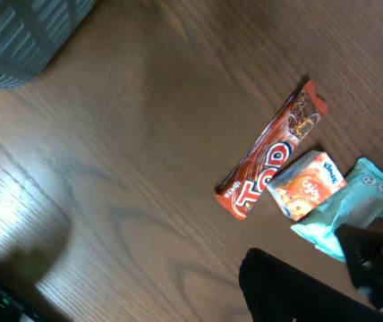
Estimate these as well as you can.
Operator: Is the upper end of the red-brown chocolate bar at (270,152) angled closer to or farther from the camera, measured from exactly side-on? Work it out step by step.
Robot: Ends: upper (319,84); lower (227,211)
Axis, lower to upper (right, down, forward): [0.56, -0.82, 0.13]
Result: farther
